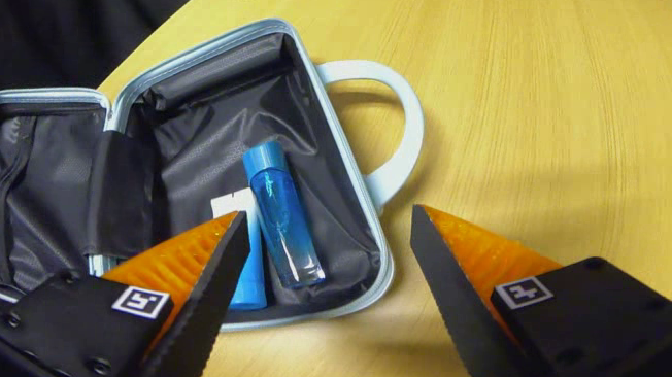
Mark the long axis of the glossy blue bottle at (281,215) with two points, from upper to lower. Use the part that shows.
(261,143) and (304,286)
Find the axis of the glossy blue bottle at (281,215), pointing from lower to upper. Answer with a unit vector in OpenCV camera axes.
(-0.30, -0.89, 0.34)
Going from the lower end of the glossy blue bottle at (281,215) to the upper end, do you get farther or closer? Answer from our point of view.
farther
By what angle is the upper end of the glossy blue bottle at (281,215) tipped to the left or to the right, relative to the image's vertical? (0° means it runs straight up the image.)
17 degrees left
